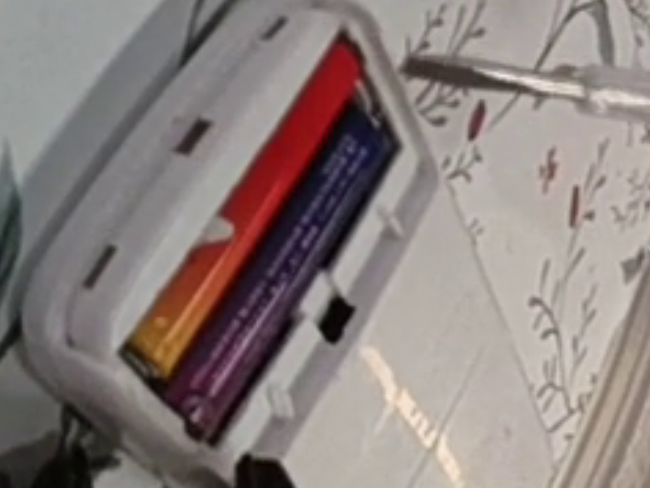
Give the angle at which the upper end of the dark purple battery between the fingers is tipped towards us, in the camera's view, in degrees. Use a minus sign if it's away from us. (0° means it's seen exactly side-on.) -21
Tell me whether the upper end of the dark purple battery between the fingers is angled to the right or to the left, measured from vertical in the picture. right
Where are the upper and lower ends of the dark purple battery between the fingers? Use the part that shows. (374, 116) and (182, 429)
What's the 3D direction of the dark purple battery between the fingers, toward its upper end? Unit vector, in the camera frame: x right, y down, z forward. (0.46, -0.80, 0.39)
